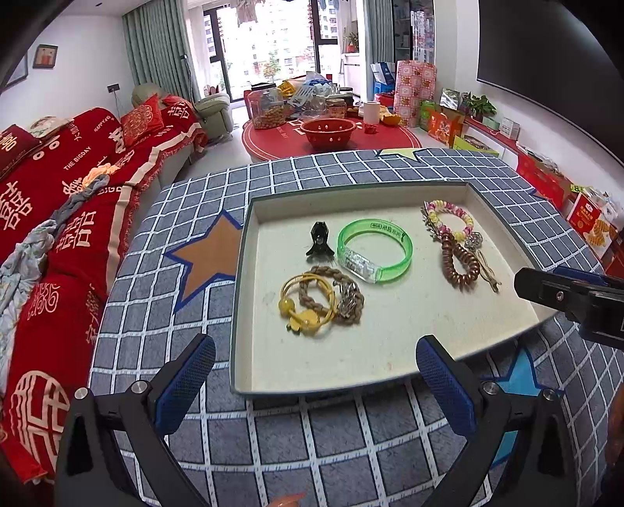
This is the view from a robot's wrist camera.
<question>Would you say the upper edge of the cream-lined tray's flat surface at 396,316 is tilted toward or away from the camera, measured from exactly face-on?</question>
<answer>away</answer>
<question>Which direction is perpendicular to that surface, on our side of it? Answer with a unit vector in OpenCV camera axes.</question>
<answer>[-0.09, -0.69, -0.72]</answer>
